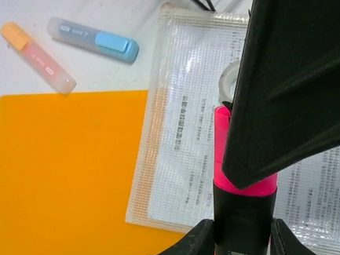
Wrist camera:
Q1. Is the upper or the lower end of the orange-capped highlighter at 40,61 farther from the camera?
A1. the upper end

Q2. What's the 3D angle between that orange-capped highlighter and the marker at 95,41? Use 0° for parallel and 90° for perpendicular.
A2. 24 deg

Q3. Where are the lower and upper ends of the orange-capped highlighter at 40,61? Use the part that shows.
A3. 70,92 and 4,24

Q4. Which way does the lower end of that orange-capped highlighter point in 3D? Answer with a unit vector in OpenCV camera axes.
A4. [0.64, 0.66, -0.41]

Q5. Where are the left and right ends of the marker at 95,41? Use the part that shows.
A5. 47,25 and 138,54

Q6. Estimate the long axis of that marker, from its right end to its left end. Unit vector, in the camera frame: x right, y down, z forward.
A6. [-0.81, -0.29, 0.52]

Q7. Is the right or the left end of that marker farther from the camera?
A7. the left end

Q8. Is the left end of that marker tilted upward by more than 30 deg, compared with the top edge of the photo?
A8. no

